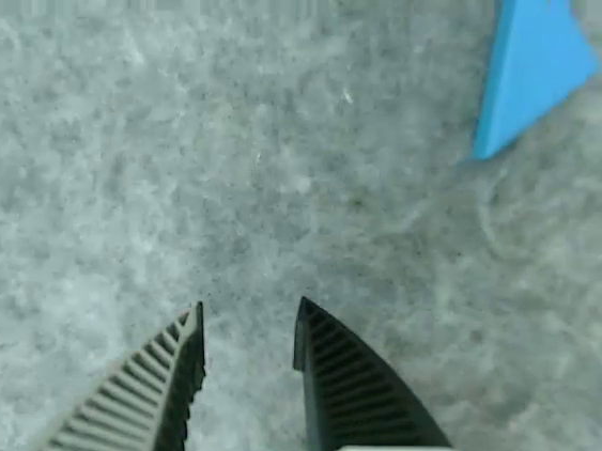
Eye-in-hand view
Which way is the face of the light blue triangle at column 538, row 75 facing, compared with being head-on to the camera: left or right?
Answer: Right
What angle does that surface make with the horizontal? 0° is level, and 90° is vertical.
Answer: 1 degree
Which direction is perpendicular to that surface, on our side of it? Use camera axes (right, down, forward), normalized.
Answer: x=0.12, y=0.16, z=-0.98
